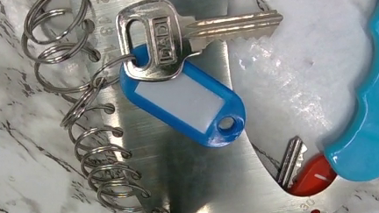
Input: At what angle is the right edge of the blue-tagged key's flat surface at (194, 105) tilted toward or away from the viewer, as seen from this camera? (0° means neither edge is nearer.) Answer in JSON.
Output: {"direction": "away", "degrees": 3}
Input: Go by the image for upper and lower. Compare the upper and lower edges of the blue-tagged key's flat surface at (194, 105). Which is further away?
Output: The lower edge
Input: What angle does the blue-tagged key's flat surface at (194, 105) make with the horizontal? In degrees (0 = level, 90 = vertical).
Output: 5 degrees
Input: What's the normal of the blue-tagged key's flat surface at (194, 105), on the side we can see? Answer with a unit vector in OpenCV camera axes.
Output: x=0.04, y=0.22, z=-0.98
